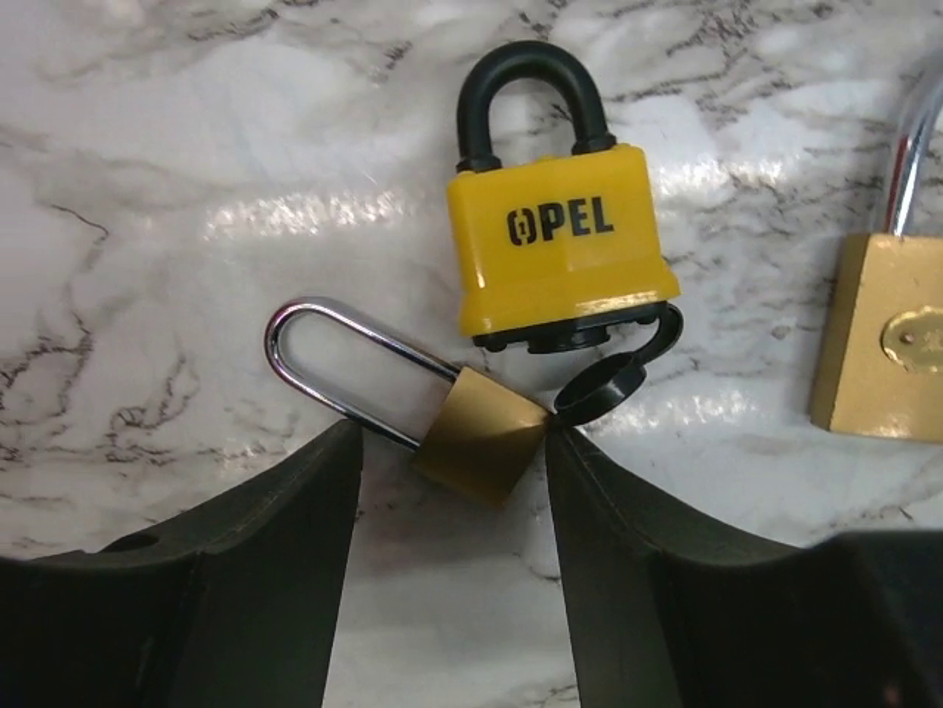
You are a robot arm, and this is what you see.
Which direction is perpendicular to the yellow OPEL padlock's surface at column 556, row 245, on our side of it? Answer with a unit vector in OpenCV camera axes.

x=0.01, y=-0.01, z=-1.00

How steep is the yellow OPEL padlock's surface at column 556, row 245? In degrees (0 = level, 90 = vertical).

10°

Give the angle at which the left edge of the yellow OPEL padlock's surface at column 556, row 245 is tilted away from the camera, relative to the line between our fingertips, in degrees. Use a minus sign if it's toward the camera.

-1

